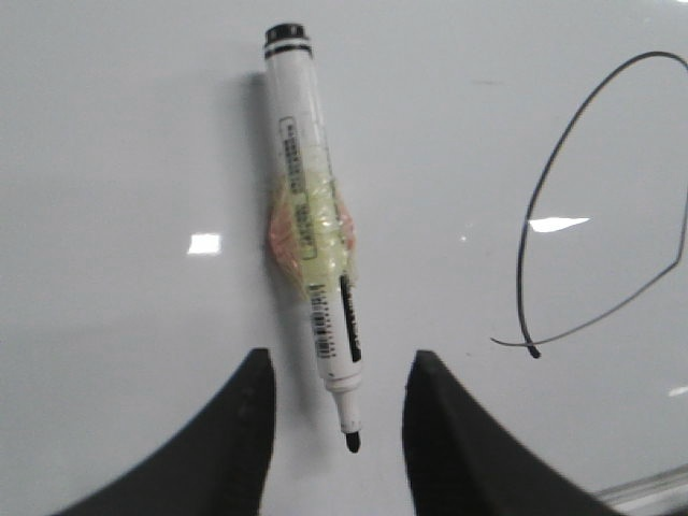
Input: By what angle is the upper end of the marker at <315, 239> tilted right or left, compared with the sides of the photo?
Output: 10 degrees left
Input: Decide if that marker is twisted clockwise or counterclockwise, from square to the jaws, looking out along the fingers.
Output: Counterclockwise
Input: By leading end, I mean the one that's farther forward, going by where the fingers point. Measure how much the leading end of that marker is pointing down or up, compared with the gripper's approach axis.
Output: 72 degrees up
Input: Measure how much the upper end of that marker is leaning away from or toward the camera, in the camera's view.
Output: 3 degrees toward
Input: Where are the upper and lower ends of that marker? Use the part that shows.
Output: <276, 24> and <354, 452>
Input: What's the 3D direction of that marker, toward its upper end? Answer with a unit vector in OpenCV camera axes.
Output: [-0.18, -0.98, -0.09]
